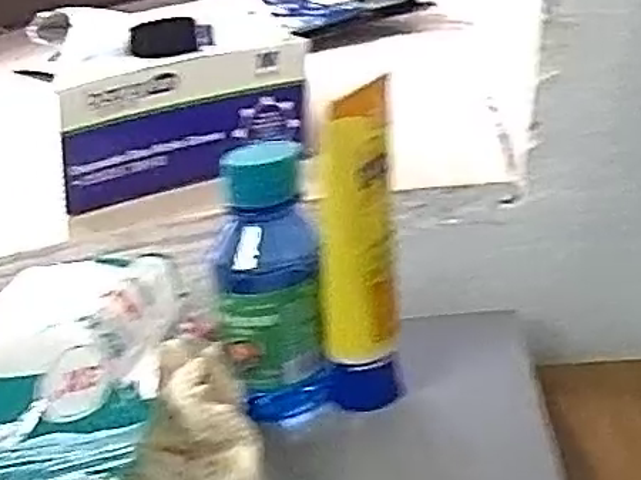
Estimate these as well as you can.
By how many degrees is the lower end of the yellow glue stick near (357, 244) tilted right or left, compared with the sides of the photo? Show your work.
Ends: lower (366, 410); upper (357, 79)
Result: 2 degrees right
